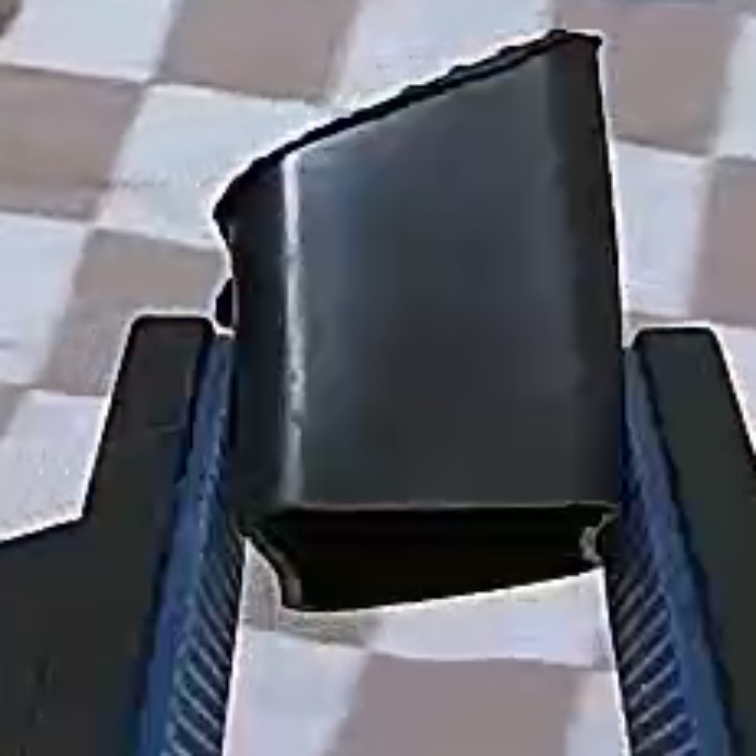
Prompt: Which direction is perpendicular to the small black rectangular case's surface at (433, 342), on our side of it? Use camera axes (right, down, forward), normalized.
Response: x=-0.08, y=-0.36, z=-0.93

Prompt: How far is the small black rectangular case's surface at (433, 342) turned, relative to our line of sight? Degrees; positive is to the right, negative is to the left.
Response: -3

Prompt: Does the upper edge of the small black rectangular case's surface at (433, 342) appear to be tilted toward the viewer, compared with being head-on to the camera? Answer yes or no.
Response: no

